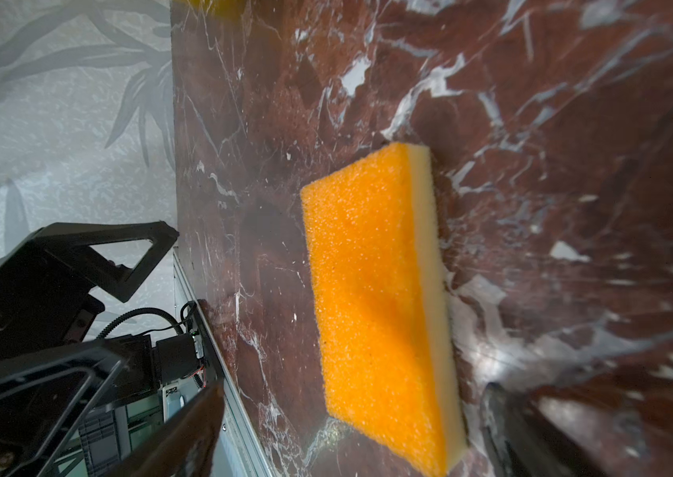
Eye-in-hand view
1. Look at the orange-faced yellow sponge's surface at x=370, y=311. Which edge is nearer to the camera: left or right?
right
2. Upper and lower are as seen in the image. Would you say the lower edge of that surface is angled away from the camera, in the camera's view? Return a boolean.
true
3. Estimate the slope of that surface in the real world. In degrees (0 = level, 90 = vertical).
2°
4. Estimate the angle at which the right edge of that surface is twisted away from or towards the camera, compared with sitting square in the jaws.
towards by 48°
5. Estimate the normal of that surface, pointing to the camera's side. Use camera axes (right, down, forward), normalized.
x=-0.77, y=0.08, z=-0.64
